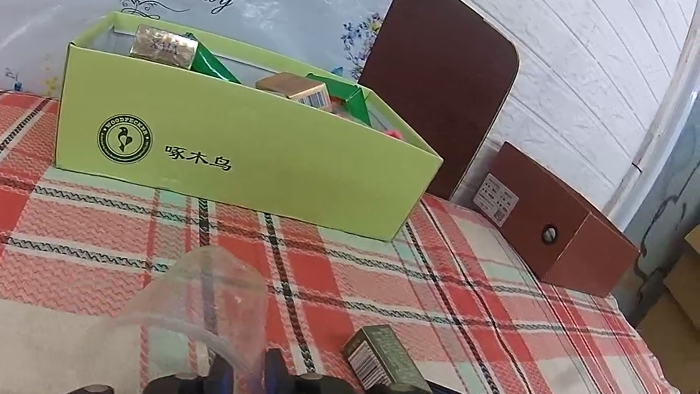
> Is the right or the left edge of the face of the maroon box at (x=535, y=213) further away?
the left edge
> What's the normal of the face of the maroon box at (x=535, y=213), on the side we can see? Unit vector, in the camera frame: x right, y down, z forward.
[-0.81, -0.20, -0.55]
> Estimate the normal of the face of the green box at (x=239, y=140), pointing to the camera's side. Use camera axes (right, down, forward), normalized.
[0.30, 0.57, -0.77]
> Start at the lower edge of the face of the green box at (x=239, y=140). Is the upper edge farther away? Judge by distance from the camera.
no
